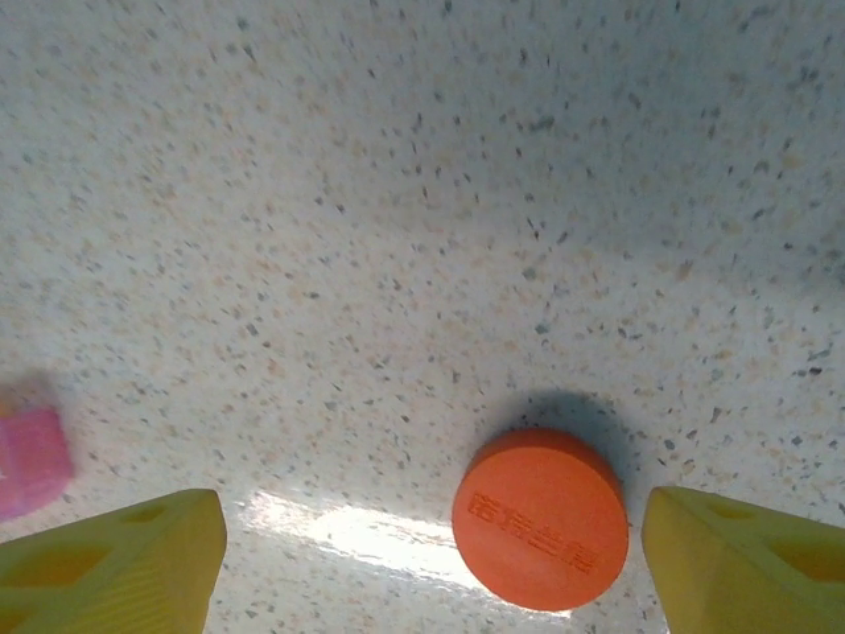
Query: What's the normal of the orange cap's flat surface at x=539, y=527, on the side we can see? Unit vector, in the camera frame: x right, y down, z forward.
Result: [-0.26, 0.06, -0.96]
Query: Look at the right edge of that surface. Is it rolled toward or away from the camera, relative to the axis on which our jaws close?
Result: Toward.
